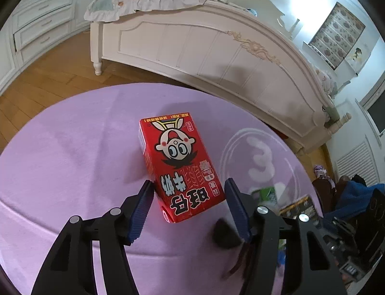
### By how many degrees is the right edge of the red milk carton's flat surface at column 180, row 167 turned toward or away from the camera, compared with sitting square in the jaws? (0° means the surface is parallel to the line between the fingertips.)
18 degrees away

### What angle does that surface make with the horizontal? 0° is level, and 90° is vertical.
2 degrees

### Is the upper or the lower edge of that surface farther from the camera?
upper

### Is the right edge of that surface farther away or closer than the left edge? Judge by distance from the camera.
farther away

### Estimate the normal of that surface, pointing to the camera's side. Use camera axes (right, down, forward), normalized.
(0.34, -0.40, -0.85)

